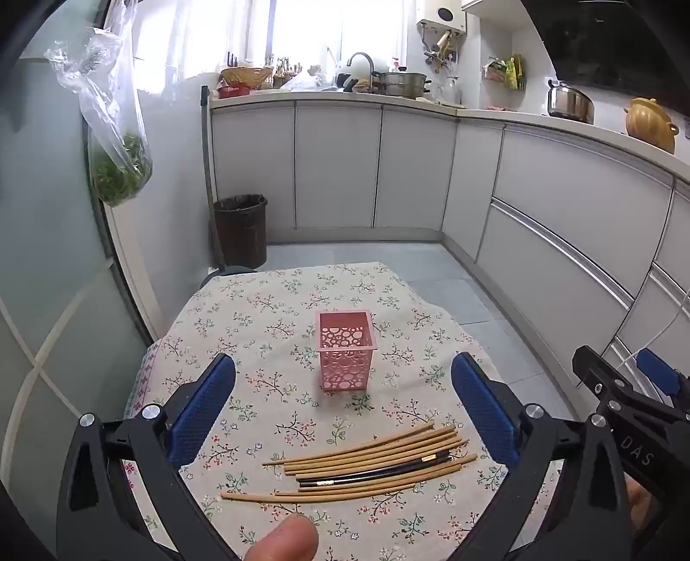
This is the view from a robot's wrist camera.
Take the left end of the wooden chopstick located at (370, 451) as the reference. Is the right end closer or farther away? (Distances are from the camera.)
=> Farther away.
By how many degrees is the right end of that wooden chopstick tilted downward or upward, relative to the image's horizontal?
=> 13° upward.
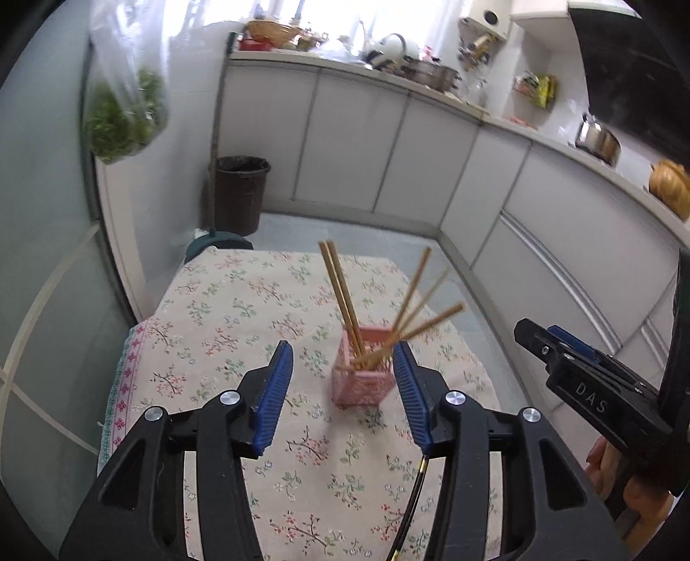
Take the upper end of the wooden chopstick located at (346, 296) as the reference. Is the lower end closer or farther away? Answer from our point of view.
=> Farther away.
